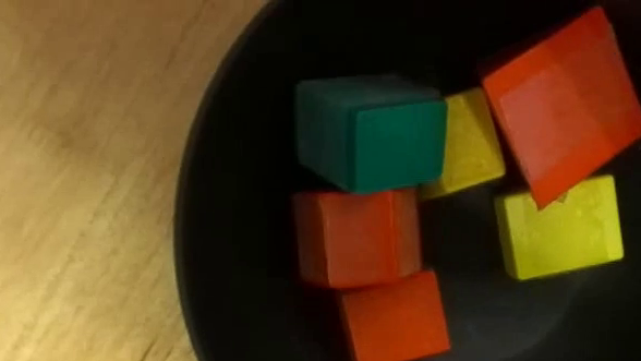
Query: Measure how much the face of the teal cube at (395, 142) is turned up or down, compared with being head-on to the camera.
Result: 16 degrees down
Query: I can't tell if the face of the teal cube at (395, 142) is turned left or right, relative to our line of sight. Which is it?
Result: right
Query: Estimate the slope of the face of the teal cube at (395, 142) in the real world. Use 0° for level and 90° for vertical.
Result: 30 degrees
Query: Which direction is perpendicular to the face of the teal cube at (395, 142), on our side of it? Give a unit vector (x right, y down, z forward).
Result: [0.40, 0.28, -0.87]
